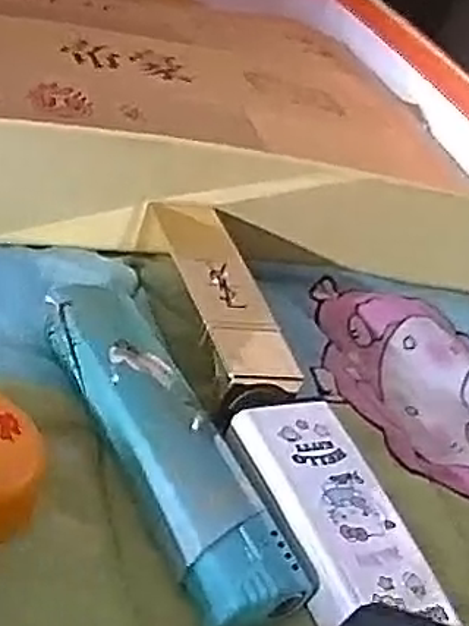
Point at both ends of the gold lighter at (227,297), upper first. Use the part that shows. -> (174,198) and (277,398)
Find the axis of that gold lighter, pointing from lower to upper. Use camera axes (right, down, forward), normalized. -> (-0.33, -0.67, 0.67)
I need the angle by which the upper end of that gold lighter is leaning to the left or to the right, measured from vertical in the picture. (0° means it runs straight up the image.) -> 27 degrees left
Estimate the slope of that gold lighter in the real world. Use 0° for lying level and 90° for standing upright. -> 2 degrees
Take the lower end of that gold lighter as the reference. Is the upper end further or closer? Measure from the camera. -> Further
